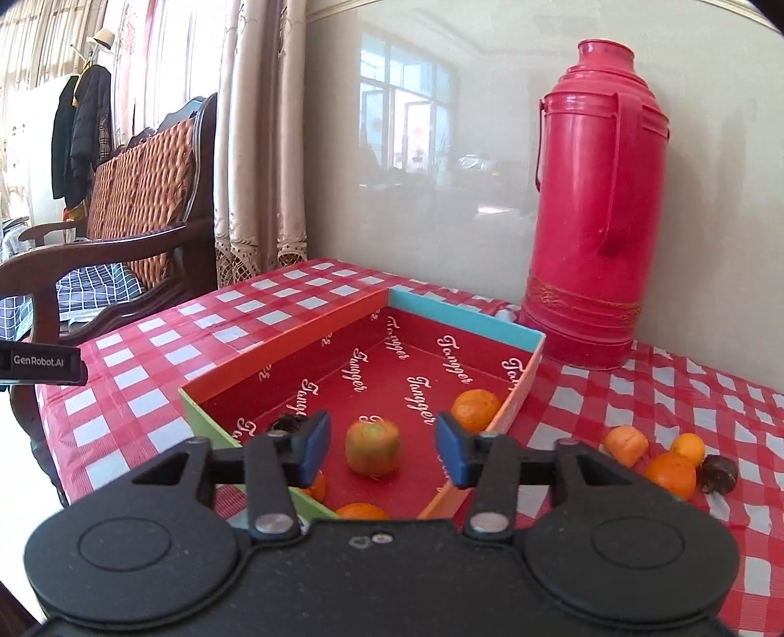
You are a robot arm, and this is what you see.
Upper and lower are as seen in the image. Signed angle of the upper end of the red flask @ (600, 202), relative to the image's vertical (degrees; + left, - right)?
-5
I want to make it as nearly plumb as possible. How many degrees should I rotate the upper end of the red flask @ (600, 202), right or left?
turn it 2 deg right
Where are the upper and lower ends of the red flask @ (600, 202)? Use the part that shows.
(600, 40) and (570, 364)
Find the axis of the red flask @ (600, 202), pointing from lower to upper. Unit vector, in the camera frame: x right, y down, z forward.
[0.00, -0.91, -0.42]
